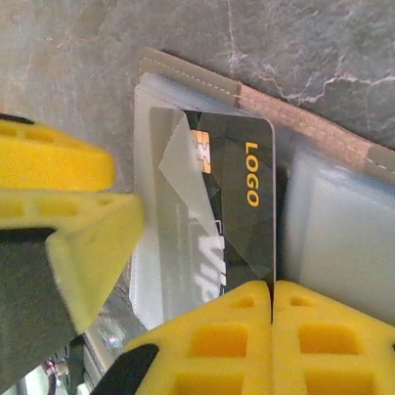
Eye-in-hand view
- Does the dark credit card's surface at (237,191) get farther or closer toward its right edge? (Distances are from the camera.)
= Closer
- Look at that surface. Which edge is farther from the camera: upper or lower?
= Lower
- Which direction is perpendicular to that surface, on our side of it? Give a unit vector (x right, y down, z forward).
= x=-0.82, y=0.22, z=-0.54
